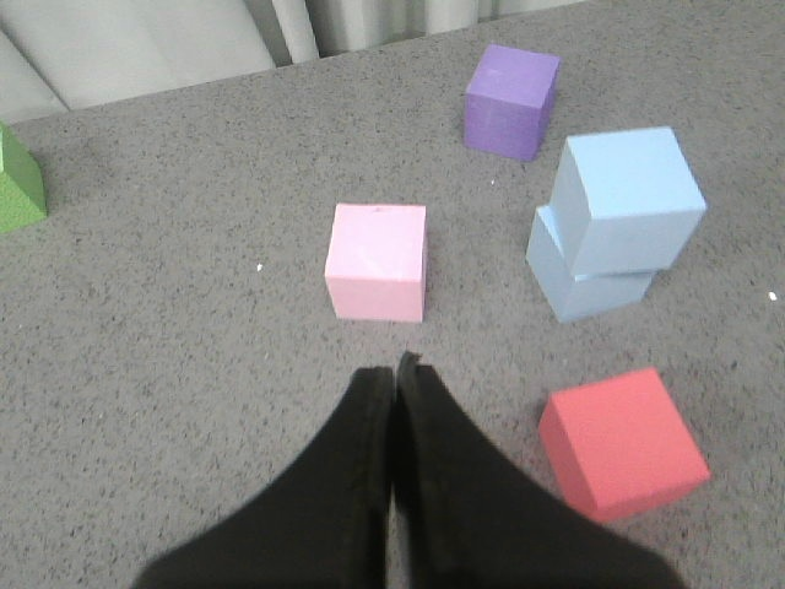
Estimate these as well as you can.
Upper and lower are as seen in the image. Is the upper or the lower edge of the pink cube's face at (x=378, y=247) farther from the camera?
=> Upper.
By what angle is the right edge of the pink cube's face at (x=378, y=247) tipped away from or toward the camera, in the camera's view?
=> 7 deg toward.
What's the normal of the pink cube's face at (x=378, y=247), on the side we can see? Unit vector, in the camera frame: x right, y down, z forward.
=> [-0.08, -0.50, -0.86]
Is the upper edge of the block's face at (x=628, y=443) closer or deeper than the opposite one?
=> Deeper.
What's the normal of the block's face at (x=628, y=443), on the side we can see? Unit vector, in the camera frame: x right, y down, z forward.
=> [-0.07, -0.50, -0.86]
